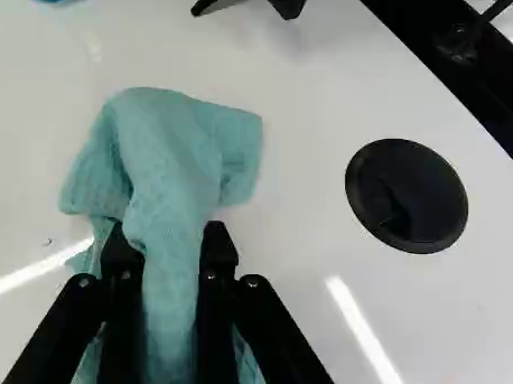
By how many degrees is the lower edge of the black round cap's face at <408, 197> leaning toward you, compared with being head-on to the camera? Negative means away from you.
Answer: 18
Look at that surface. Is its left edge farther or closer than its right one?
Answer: Closer
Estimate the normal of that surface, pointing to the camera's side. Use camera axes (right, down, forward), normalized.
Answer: [0.24, -0.25, -0.94]
